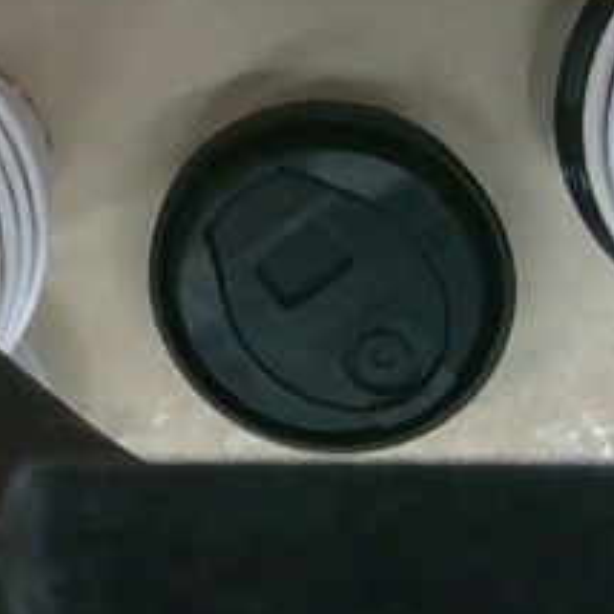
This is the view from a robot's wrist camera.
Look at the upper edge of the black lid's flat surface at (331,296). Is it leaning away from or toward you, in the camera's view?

Toward.

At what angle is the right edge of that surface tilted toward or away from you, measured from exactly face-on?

4 degrees away.

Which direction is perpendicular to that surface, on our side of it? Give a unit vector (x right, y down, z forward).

(0.06, 0.17, -0.98)

